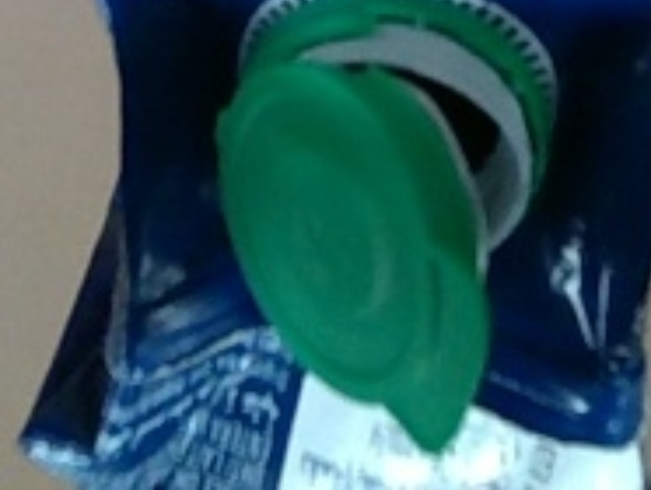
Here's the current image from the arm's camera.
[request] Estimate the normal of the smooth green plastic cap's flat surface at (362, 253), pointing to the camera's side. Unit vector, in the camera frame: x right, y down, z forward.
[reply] [-0.64, 0.36, -0.68]
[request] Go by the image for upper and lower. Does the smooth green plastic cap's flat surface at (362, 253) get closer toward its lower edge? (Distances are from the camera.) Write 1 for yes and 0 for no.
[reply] 0
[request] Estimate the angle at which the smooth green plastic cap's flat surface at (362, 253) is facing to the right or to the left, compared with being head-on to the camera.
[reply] to the left by 42°
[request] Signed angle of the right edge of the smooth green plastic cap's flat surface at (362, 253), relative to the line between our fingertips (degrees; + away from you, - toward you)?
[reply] -37
